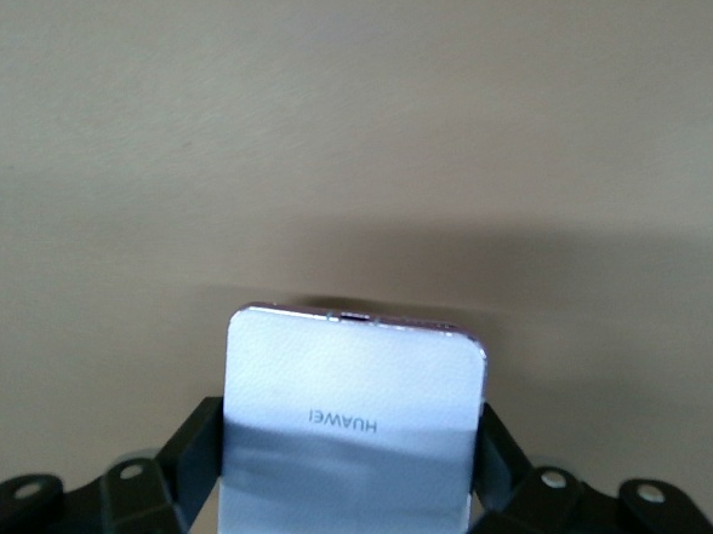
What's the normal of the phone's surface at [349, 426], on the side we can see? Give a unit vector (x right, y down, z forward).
[-0.15, 0.04, -0.99]
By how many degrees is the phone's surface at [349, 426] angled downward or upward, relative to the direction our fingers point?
7° up
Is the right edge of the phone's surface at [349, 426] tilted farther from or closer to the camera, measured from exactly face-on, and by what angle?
10° closer
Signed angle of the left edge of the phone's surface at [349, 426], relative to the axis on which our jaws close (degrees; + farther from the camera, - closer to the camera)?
6
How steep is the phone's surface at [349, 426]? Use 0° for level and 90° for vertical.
8°
